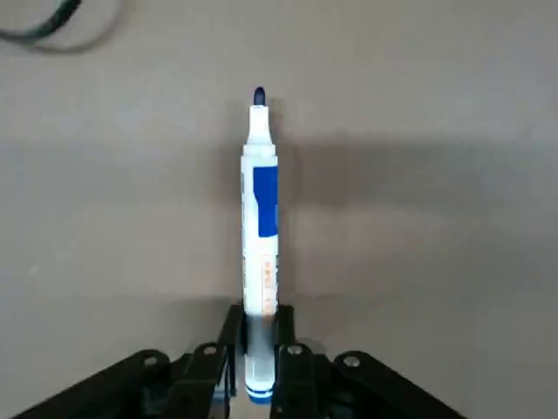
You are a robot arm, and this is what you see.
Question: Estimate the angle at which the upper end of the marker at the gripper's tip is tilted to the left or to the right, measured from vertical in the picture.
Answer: To the left by 1°

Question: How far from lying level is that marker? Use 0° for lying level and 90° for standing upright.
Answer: 0°

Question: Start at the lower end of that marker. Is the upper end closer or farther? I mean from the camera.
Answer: Closer

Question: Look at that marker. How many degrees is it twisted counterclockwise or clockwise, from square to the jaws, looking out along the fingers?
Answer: 0°

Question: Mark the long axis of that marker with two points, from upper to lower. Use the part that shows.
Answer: (258, 87) and (261, 403)

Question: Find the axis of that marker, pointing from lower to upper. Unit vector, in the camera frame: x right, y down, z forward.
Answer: x=0.00, y=-0.99, z=-0.15

